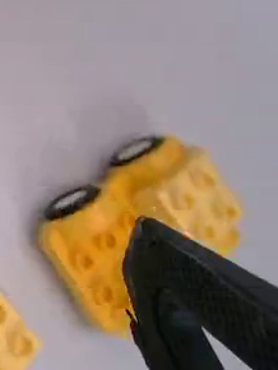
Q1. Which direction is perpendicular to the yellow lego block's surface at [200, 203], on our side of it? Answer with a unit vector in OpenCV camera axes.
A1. (0.64, -0.11, -0.76)

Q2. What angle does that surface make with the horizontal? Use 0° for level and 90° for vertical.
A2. 1°

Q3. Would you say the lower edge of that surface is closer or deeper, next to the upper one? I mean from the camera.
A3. Closer

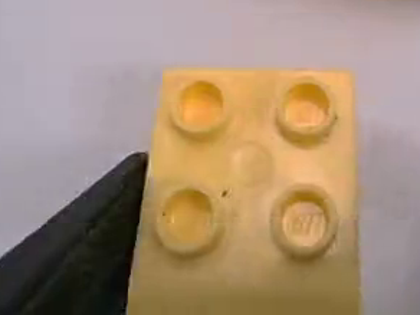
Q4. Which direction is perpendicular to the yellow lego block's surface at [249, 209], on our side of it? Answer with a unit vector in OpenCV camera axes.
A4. (-0.11, -0.23, -0.97)

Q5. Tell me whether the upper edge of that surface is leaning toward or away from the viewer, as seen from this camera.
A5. Away

